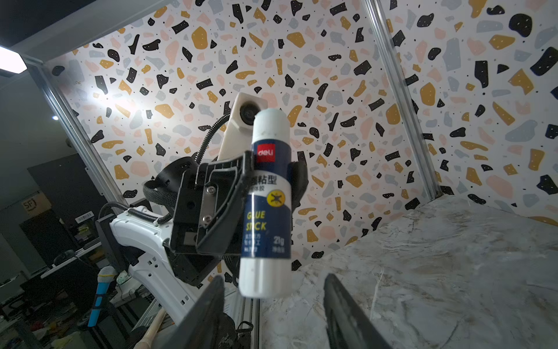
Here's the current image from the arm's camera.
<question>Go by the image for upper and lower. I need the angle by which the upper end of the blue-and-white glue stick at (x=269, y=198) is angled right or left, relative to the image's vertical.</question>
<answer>2 deg right</answer>
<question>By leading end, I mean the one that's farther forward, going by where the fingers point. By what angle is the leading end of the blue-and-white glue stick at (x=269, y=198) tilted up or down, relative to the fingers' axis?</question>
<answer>45 deg up</answer>
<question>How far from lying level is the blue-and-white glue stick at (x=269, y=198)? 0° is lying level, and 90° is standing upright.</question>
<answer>52 deg</answer>
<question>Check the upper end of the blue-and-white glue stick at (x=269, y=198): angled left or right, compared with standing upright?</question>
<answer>Right</answer>
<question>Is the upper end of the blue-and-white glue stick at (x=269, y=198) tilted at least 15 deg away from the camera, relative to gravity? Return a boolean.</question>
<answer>True</answer>
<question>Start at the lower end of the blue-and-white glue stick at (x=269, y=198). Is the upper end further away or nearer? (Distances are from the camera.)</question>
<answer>Further away</answer>
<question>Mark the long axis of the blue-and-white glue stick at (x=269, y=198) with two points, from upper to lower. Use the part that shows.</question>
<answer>(x=272, y=108) and (x=265, y=298)</answer>
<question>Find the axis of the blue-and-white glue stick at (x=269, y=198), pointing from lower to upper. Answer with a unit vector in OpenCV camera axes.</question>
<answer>x=0.02, y=-0.95, z=0.31</answer>
